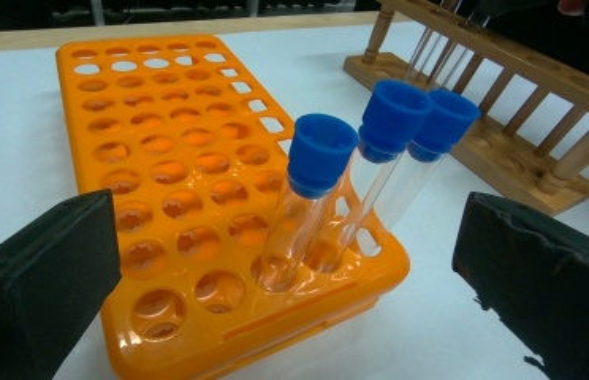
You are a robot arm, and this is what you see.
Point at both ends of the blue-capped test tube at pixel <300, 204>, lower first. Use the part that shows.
<267, 290> and <332, 117>
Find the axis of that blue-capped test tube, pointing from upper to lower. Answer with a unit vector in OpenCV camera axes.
x=-0.22, y=0.66, z=0.72
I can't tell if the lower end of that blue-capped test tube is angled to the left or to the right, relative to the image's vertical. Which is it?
Left.
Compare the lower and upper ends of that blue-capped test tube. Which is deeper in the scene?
Lower.
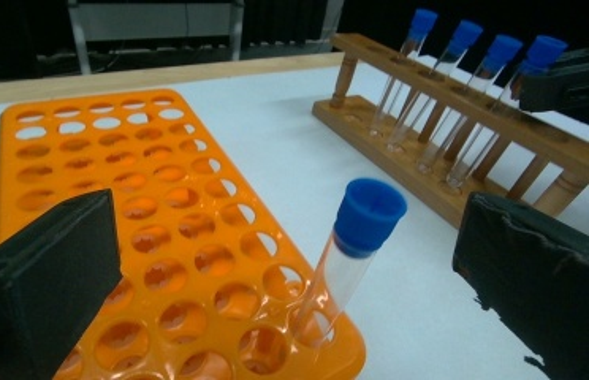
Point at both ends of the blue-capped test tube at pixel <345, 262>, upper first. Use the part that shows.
<384, 183> and <303, 344>
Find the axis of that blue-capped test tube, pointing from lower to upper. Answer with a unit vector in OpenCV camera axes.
x=0.22, y=-0.76, z=-0.61
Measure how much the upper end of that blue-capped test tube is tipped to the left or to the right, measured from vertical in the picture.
Right by 27°.
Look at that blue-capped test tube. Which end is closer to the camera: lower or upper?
Upper.
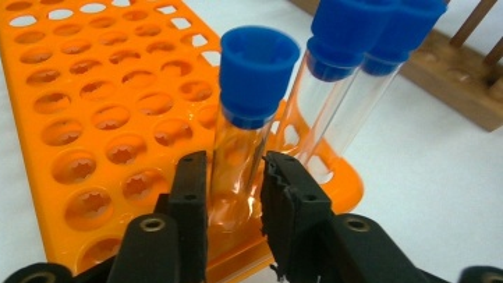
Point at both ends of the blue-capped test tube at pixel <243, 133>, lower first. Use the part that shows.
<221, 230> and <266, 27>
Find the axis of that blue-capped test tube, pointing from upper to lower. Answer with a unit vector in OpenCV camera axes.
x=-0.16, y=0.64, z=0.75
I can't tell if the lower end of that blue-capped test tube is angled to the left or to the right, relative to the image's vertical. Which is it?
Left.
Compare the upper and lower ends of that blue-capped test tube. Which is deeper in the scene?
Lower.
